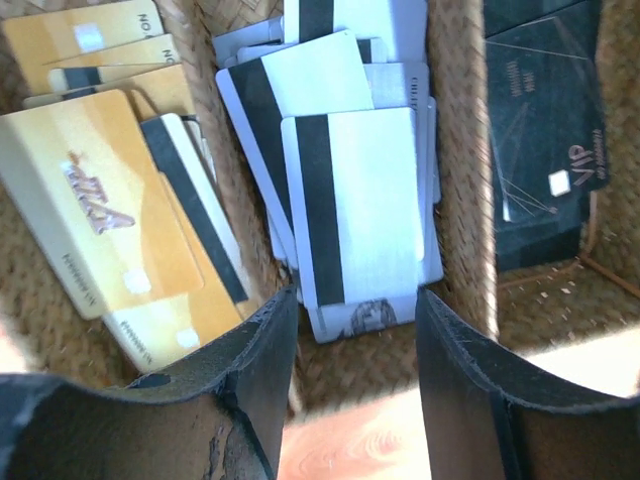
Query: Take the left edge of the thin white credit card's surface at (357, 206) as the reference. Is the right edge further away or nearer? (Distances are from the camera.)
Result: further away
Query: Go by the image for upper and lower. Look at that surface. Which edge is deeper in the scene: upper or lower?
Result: lower
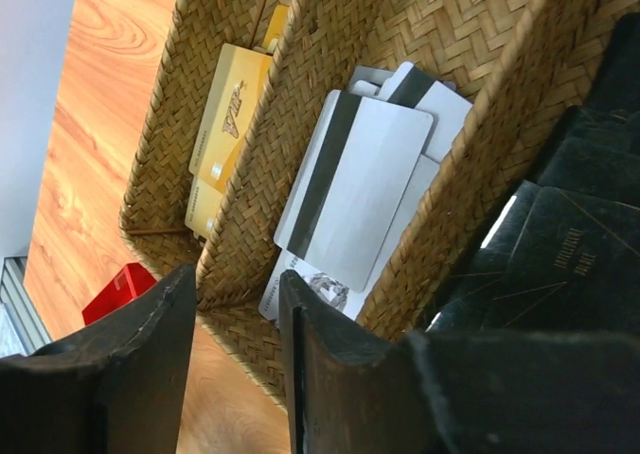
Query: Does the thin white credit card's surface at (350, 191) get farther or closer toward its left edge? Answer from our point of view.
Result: farther
